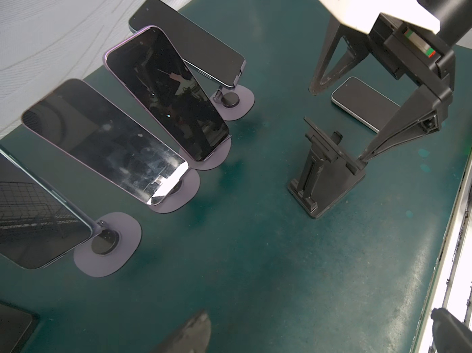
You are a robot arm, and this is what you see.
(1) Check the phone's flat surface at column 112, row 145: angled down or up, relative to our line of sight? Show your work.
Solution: Normal (right, down, forward): [0.23, -0.08, -0.97]
Result: up
